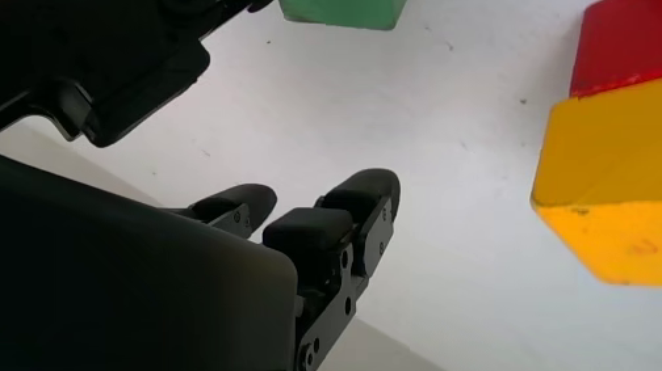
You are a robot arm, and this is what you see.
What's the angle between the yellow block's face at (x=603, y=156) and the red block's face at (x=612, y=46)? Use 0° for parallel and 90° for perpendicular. 2°
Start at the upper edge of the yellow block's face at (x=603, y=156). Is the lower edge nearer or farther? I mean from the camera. nearer
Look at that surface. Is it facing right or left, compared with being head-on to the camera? left
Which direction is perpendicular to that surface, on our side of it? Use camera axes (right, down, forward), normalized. (-0.64, -0.58, -0.51)
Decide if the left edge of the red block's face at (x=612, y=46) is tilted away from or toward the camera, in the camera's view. away
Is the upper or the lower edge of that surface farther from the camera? upper
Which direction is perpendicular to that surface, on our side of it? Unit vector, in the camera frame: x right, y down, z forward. (-0.67, -0.57, -0.48)
